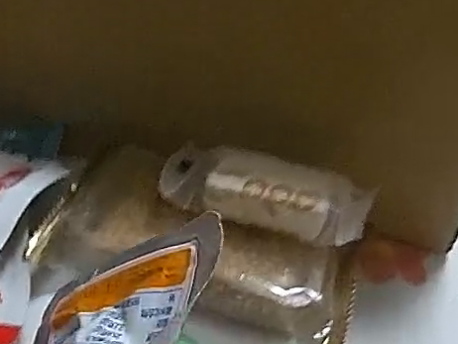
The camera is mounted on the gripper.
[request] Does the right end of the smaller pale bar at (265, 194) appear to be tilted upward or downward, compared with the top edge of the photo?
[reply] Downward
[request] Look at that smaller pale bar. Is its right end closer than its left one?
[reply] Yes
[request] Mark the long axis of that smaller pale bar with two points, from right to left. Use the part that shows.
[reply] (367, 224) and (161, 167)
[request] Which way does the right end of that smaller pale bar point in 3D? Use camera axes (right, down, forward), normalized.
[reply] (0.94, 0.24, -0.23)
